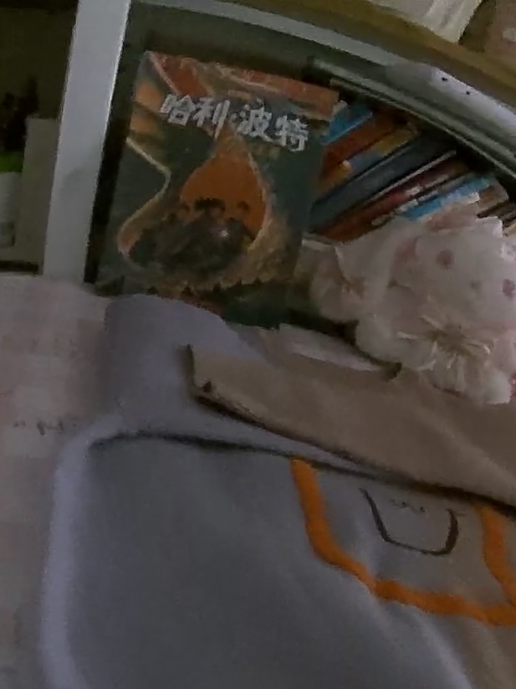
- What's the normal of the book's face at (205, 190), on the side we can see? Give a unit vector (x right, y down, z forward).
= x=0.00, y=0.14, z=-0.99
